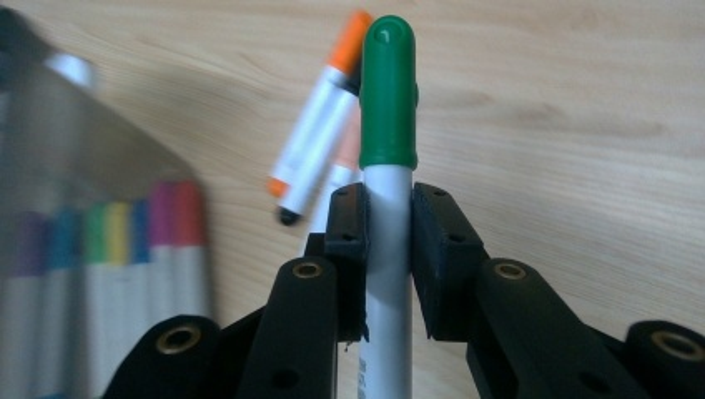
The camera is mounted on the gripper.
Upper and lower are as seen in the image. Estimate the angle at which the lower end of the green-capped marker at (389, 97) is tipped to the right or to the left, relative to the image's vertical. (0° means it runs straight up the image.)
0°

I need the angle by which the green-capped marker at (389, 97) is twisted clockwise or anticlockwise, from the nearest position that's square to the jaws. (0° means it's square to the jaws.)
0°

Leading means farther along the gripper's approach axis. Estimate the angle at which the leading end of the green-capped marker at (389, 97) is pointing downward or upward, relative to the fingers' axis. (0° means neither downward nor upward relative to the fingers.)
Upward by 74°

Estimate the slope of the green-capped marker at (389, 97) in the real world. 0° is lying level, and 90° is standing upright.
18°

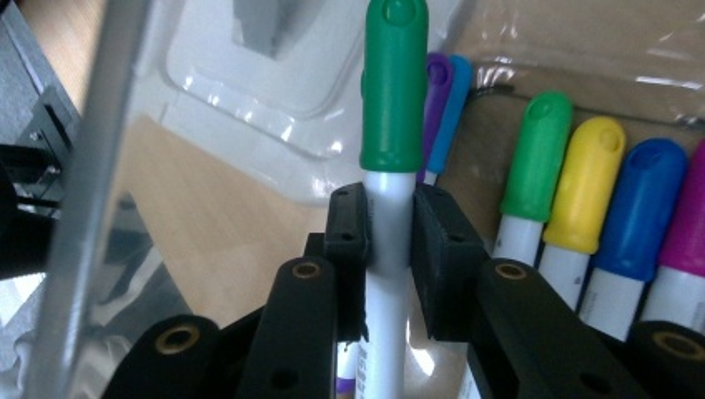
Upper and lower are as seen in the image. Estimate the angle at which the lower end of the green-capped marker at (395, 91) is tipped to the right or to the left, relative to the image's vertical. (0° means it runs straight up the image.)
To the left by 2°

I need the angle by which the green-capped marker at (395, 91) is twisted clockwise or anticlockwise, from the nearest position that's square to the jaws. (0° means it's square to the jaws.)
Clockwise by 1°

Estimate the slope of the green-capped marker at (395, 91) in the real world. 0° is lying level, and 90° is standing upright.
8°

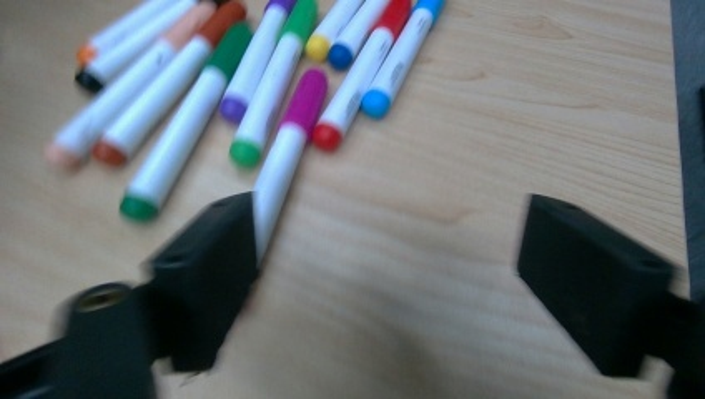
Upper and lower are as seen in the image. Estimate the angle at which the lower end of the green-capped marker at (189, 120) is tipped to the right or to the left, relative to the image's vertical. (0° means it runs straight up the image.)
To the left by 29°

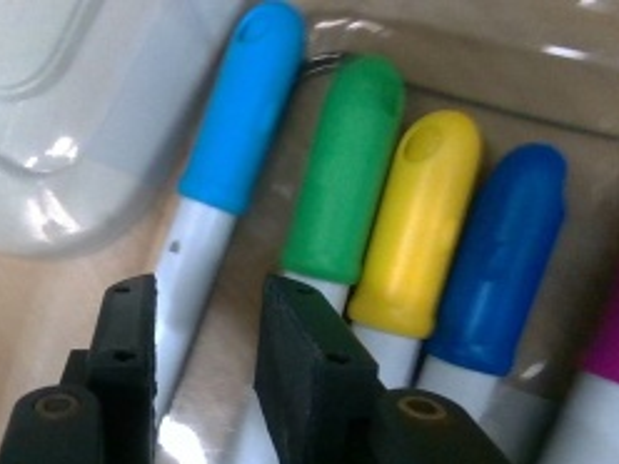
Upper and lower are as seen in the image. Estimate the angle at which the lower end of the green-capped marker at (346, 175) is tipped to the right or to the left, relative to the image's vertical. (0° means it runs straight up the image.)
To the left by 15°

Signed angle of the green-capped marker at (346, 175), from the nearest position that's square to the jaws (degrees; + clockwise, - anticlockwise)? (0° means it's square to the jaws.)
13

